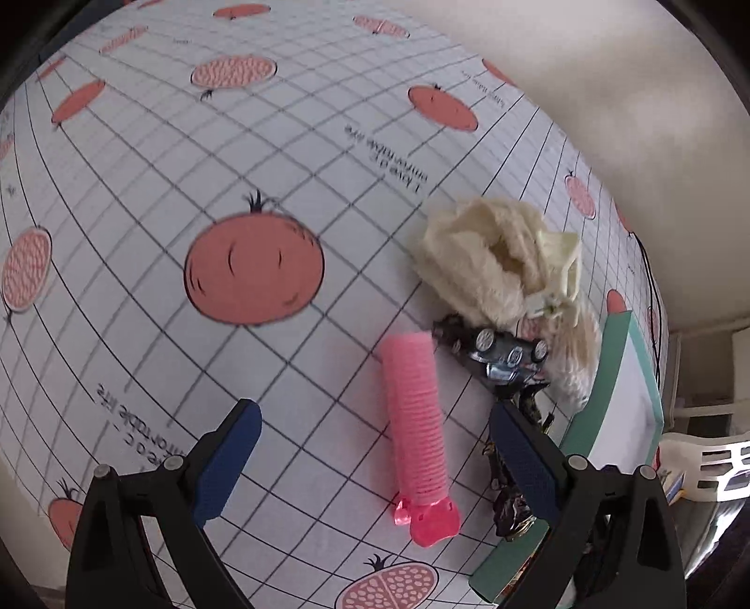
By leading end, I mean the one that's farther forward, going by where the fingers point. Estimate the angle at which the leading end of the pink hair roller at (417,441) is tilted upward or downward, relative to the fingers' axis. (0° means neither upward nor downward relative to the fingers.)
up by 66°

